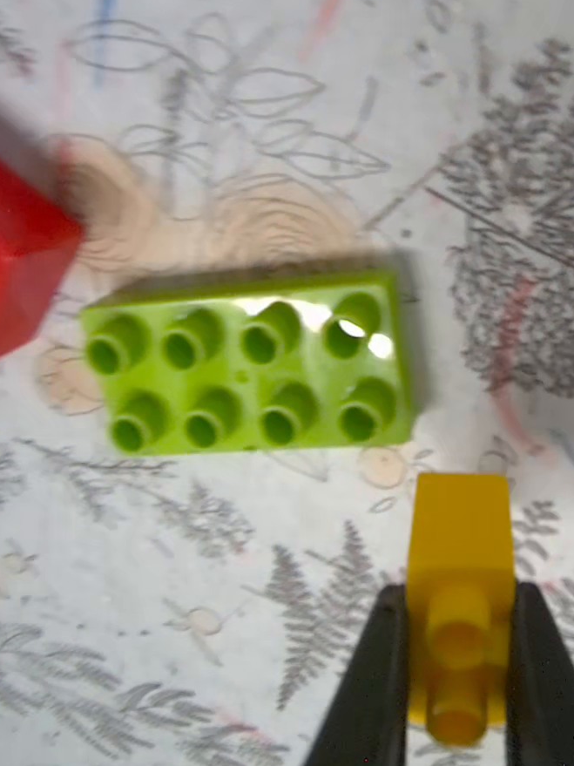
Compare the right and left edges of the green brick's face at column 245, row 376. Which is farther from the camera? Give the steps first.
Normal (right, down, forward): [-0.39, 0.41, -0.82]
Result: left
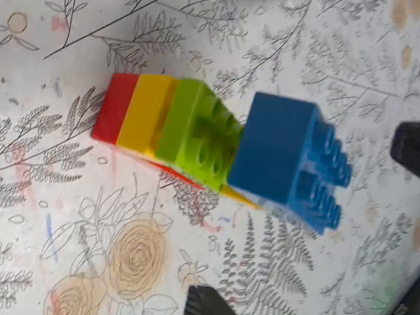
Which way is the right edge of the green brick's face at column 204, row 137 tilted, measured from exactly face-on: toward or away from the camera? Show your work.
Normal (right, down, forward): [0.72, 0.17, -0.67]
Result: away
